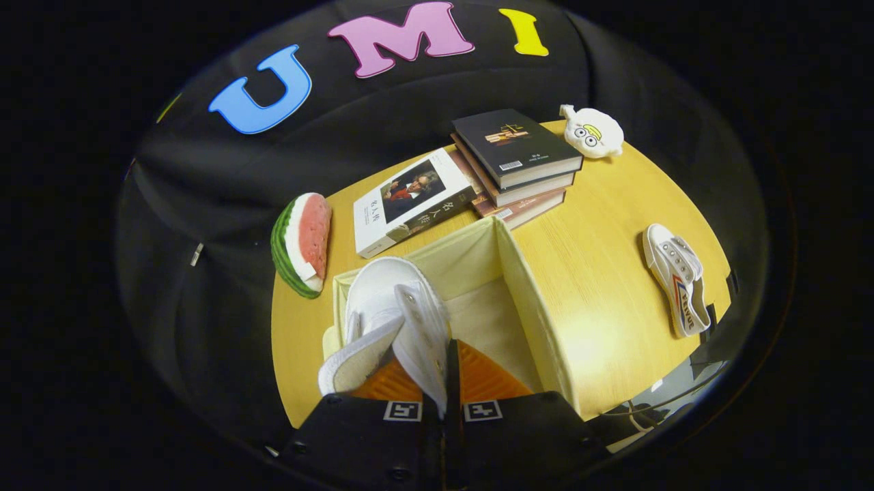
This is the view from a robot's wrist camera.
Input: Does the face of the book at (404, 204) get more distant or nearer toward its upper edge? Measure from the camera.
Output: More distant.
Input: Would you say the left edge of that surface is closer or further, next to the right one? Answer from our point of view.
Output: Further.
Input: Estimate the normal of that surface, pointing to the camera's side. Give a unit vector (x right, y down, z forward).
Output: x=-0.45, y=-0.40, z=-0.80
